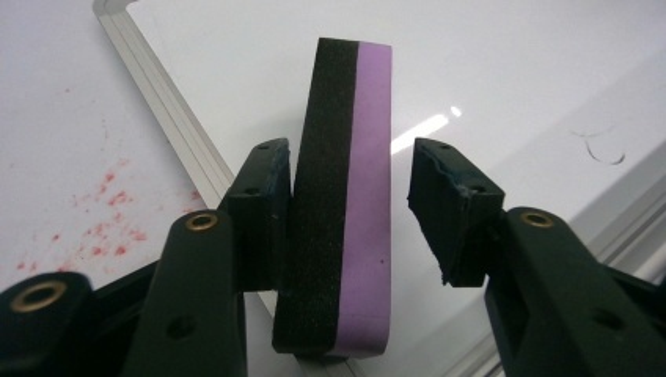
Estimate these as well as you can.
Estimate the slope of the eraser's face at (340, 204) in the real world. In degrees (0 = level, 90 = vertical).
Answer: 4°.
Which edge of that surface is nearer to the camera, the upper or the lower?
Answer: Lower.
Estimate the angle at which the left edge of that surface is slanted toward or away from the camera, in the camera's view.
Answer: 3° toward.
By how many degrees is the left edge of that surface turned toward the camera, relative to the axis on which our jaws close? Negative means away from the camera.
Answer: 1
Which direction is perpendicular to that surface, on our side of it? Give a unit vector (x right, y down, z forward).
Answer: x=0.02, y=-0.43, z=-0.90
